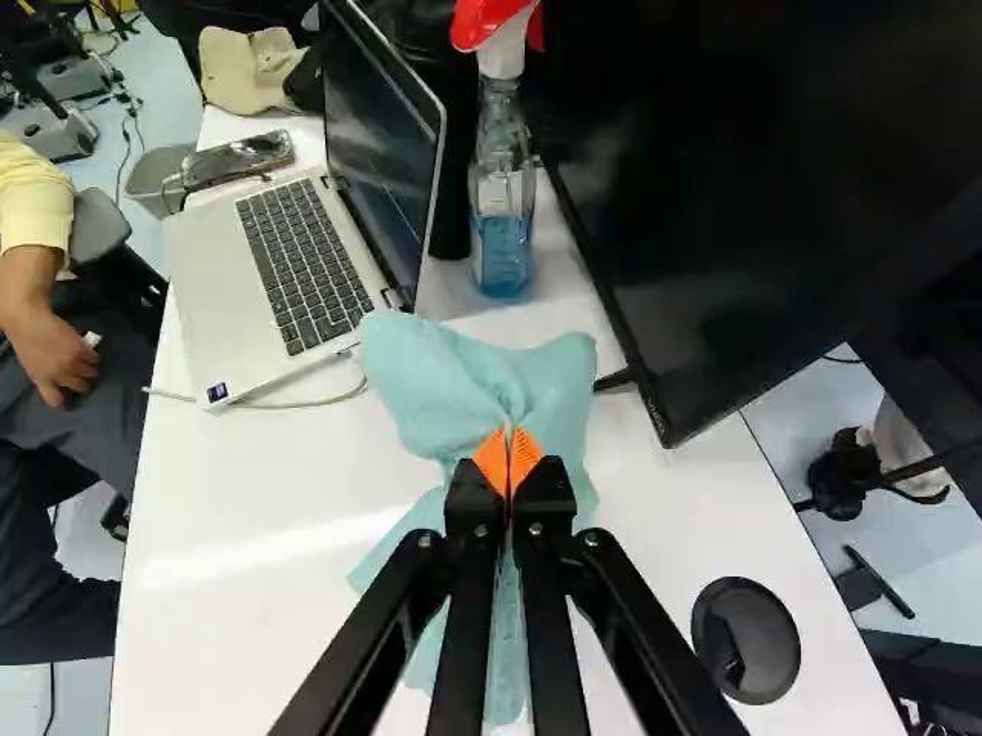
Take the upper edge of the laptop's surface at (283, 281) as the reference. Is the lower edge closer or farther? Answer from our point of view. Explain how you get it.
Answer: Normal (right, down, forward): (-0.03, -0.46, -0.89)
Result: closer
